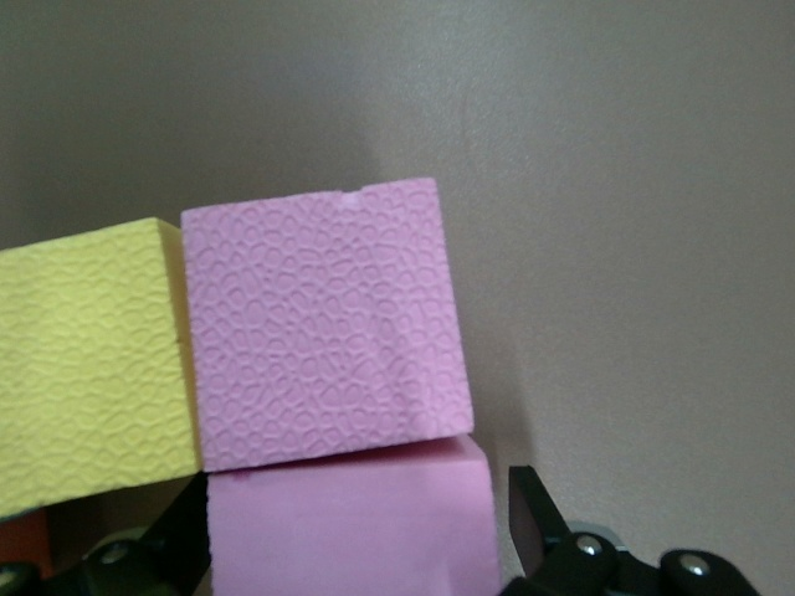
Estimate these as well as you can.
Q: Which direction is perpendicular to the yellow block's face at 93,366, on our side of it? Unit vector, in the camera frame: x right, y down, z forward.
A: (0.02, -0.13, -0.99)
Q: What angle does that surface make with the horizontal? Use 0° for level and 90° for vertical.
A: 2 deg
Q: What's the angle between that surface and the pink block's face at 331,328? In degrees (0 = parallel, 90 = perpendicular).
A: 2 deg
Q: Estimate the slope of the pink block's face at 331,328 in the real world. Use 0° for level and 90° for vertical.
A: 1 deg
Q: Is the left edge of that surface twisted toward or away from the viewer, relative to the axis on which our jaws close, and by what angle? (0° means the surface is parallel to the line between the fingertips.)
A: away from the viewer by 1 deg
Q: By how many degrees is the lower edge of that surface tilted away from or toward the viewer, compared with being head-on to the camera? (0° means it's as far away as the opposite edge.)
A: toward the viewer by 4 deg
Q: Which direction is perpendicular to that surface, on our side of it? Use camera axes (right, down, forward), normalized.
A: (-0.02, -0.13, -0.99)
